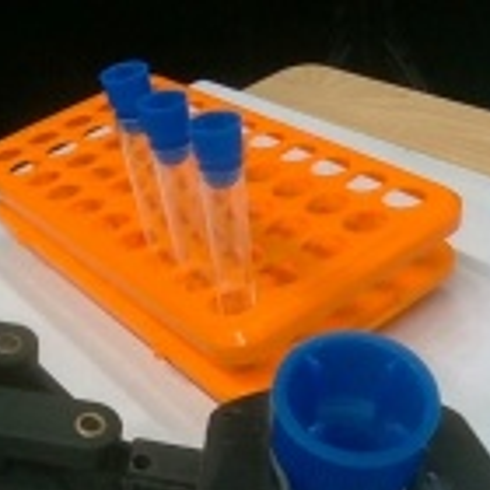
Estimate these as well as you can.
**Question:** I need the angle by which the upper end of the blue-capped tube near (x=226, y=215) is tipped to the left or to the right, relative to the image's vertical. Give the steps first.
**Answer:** Ends: upper (x=216, y=112); lower (x=236, y=313)
Result: to the left by 6°

